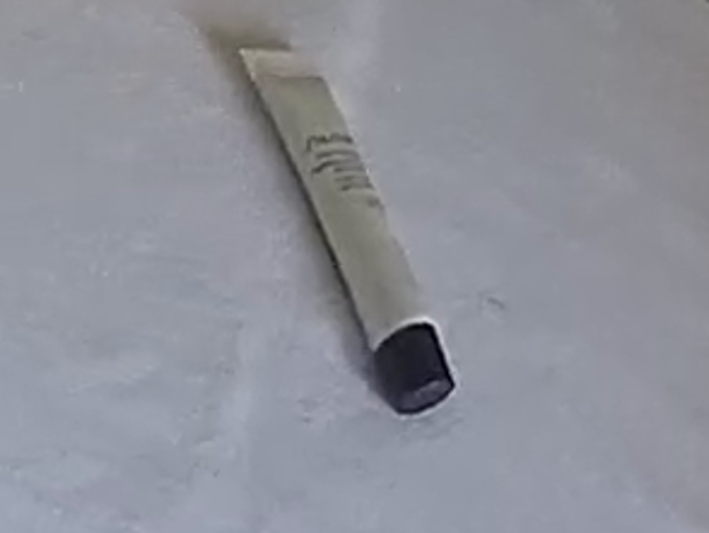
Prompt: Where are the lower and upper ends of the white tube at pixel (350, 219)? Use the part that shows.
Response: (428, 410) and (262, 34)

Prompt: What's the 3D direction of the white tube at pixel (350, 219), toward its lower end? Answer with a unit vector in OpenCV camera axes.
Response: x=0.37, y=0.81, z=-0.46

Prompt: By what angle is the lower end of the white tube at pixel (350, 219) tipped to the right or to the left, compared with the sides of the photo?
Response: To the right by 24°

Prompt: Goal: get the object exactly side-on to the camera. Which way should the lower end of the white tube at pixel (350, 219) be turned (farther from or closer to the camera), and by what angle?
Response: Turn it farther from the camera by 29°

